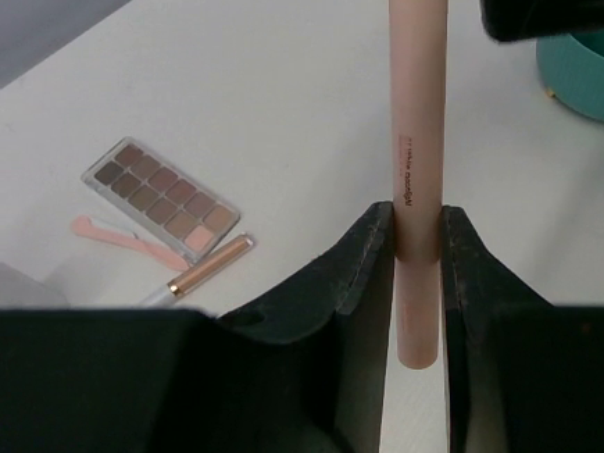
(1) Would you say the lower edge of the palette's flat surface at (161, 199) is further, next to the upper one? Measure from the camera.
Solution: No.
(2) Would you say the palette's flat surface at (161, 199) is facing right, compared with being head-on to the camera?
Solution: No.
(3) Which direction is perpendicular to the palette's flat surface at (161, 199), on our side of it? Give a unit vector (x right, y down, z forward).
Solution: x=-0.18, y=-0.39, z=-0.90
